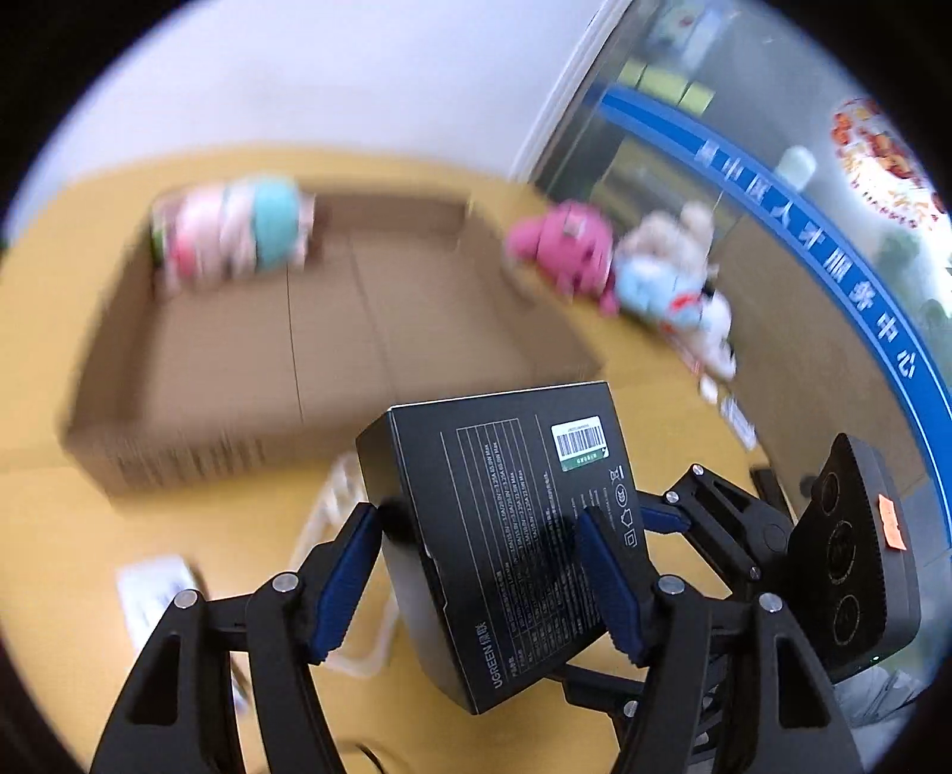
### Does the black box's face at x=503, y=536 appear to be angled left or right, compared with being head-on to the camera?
right

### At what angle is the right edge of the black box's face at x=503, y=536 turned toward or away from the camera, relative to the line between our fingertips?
27° away

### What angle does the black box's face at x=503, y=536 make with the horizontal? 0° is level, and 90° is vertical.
21°

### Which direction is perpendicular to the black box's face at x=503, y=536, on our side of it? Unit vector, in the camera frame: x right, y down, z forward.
x=0.47, y=-0.27, z=-0.84

